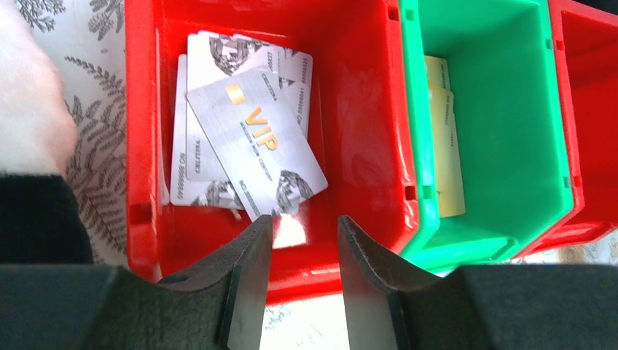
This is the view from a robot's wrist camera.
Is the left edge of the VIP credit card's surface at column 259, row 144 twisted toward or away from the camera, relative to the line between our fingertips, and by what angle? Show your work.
Normal (right, down, forward): (0.36, -0.11, -0.93)
Line between the fingertips: (1.00, 0.00, 0.00)
Result: 21° toward.
